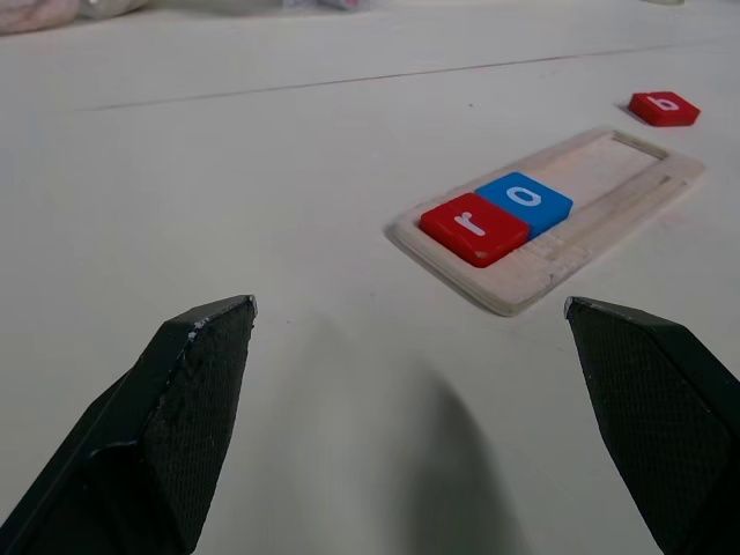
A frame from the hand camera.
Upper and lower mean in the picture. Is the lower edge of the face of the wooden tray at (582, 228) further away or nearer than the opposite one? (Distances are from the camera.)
nearer
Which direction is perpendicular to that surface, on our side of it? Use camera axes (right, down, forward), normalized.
x=0.08, y=-0.73, z=-0.67
